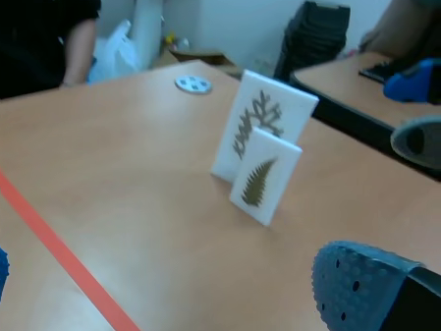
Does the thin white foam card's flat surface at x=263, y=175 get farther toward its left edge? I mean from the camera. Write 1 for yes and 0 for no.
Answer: 1
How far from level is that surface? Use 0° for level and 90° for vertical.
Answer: 84 degrees.
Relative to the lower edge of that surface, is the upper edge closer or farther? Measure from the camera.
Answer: Closer.
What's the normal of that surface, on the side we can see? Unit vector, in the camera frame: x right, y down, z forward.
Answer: [-0.58, 0.21, -0.79]
